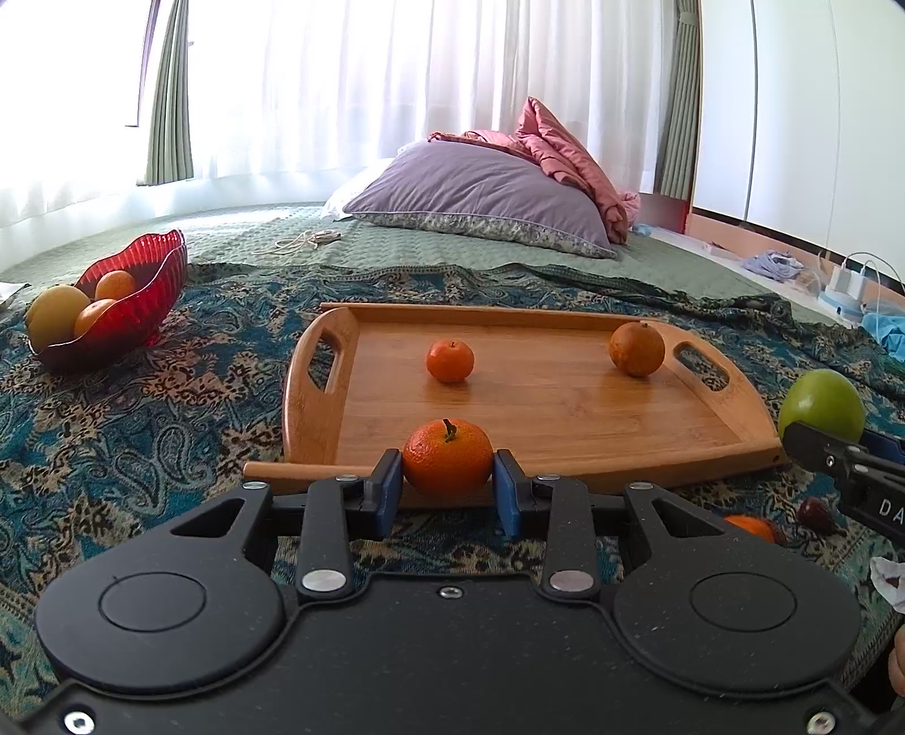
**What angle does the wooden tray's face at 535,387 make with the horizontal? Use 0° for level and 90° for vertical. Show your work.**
Normal (right, down, forward): (0.07, -0.88, -0.47)
Up: (0.06, -0.89, -0.46)
Result: 1 deg.

